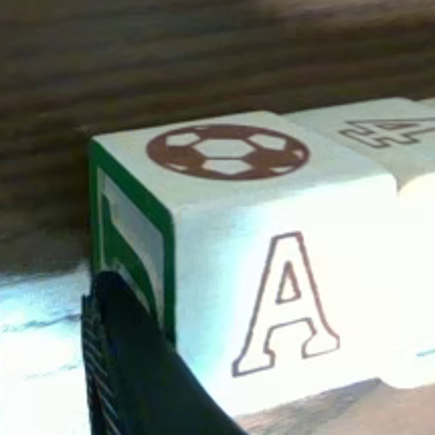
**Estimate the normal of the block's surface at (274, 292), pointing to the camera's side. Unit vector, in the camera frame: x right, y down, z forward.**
[0.47, 0.38, -0.79]

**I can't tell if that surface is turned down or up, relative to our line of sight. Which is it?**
Down.

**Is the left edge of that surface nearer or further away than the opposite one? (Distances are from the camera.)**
Nearer.

